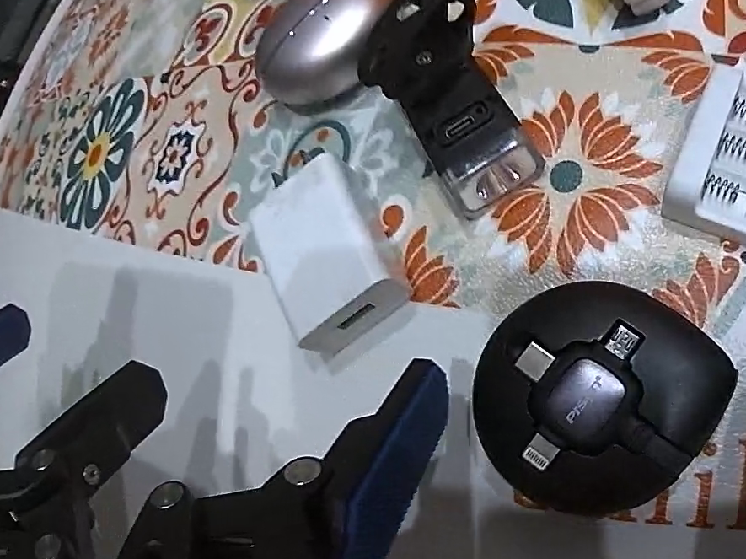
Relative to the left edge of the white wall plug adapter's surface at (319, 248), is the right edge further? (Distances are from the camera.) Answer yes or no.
No.

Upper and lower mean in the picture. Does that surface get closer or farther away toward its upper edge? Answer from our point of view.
Farther away.

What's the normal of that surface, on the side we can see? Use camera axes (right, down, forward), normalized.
[-0.46, -0.22, -0.86]

